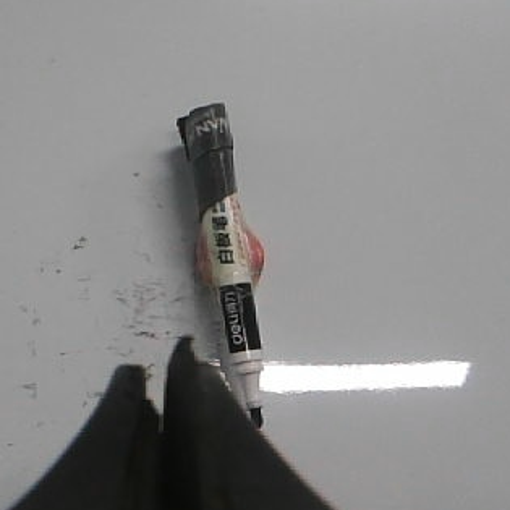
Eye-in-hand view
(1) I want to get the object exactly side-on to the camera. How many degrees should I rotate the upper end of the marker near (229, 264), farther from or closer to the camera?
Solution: turn it 7° closer to the camera
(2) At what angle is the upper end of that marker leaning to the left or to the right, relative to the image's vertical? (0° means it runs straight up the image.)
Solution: 10° left
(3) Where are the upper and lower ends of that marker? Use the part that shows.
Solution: (203, 105) and (257, 427)
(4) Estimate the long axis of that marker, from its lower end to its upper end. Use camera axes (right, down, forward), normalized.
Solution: [-0.17, -0.98, 0.13]
